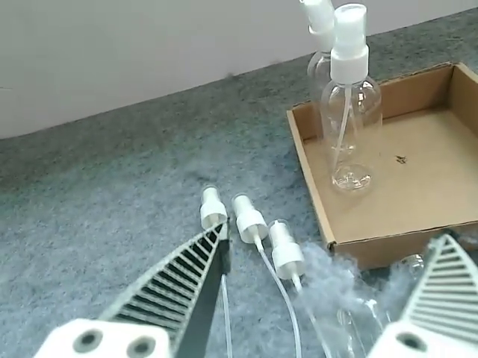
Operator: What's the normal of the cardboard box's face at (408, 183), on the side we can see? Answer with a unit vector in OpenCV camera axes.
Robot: [-0.27, -0.66, -0.70]
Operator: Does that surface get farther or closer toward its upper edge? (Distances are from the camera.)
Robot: farther
